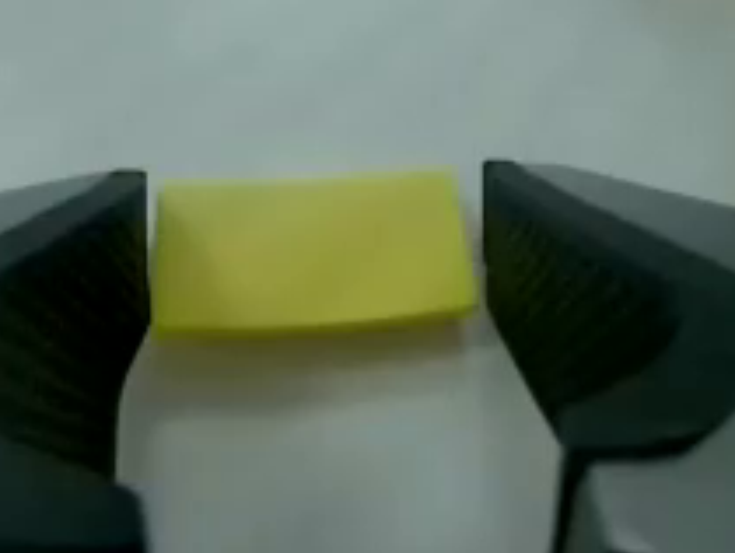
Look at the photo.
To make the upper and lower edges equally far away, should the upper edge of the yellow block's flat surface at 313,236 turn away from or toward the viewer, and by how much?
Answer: turn it 8 deg toward the viewer
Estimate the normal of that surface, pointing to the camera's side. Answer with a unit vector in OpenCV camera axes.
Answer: x=0.13, y=-0.07, z=-0.99
